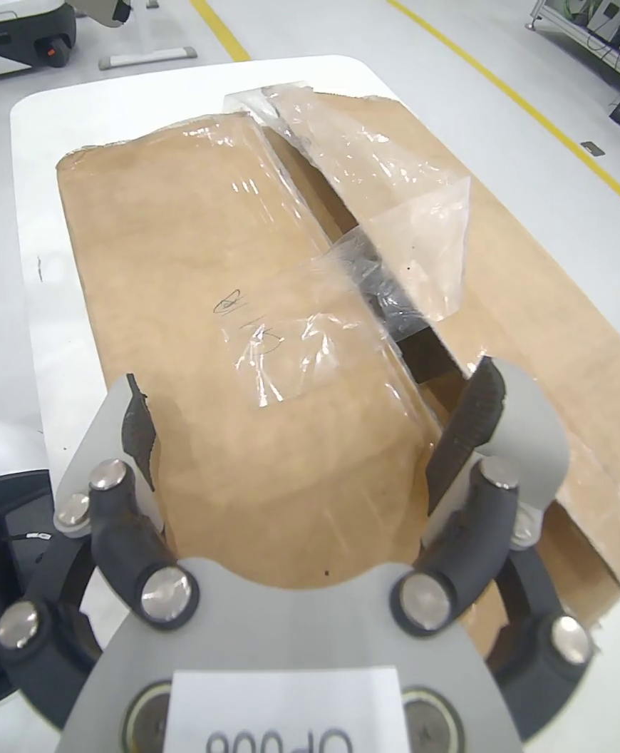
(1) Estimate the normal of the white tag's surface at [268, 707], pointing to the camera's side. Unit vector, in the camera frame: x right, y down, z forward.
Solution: (0.02, -0.80, -0.60)
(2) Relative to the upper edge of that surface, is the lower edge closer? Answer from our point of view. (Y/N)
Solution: Y
